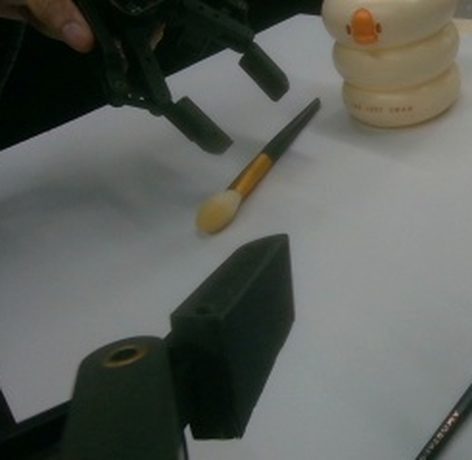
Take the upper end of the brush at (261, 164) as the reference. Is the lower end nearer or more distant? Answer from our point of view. nearer
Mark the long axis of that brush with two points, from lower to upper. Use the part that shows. (201, 231) and (319, 100)
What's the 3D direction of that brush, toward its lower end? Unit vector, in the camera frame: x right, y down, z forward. (-0.50, 0.66, -0.56)
